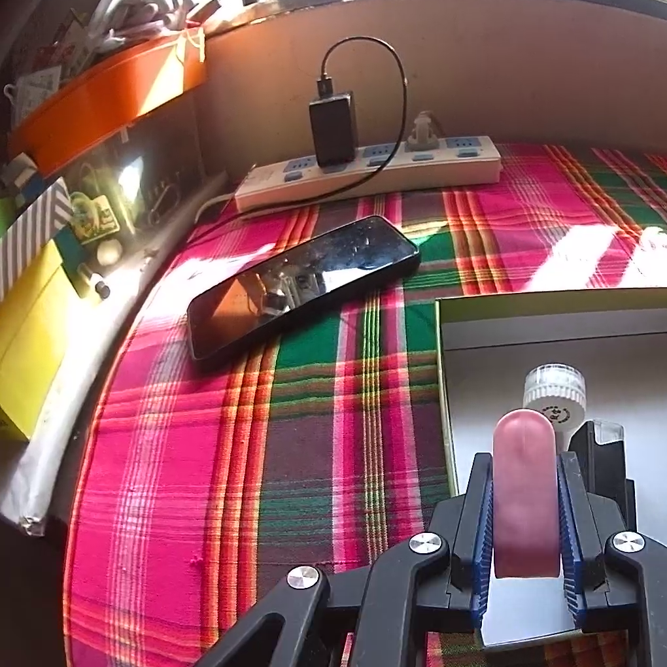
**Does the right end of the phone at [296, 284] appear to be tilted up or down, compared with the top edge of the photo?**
up

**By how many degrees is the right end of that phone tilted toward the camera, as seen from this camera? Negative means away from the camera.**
-6

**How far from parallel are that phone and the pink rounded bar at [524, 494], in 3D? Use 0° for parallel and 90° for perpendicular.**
51 degrees

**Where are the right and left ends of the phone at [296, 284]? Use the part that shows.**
[412, 232] and [186, 345]

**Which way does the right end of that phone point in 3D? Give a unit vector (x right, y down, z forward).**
[0.89, -0.45, 0.13]

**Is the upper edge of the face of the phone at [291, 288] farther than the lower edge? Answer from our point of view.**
yes

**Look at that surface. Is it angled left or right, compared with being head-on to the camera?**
left

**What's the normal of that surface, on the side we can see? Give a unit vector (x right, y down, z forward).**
[-0.26, -0.70, -0.67]

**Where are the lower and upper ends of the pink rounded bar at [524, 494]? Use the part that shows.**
[527, 577] and [522, 409]

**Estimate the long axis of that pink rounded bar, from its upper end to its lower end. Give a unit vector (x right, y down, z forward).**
[-0.21, 0.83, -0.52]

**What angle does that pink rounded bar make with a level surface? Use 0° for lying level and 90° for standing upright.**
11 degrees

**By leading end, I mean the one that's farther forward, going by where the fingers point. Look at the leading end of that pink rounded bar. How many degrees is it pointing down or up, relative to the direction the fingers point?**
45 degrees up

